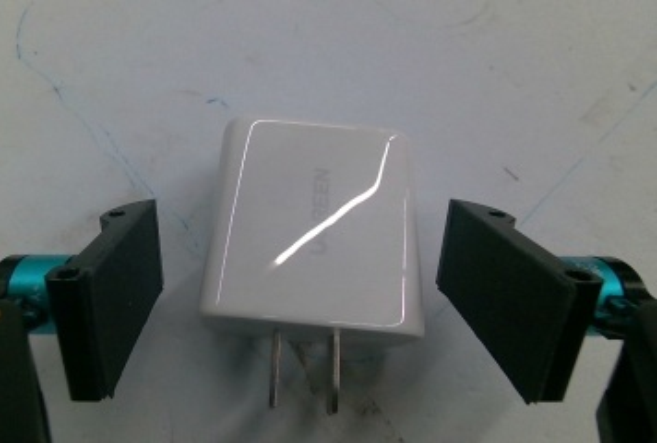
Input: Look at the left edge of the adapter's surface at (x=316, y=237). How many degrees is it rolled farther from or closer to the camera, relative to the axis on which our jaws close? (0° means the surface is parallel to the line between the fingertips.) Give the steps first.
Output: Normal (right, down, forward): [0.17, -0.38, -0.91]
Line between the fingertips: [0.99, 0.00, 0.15]
Result: 2° closer
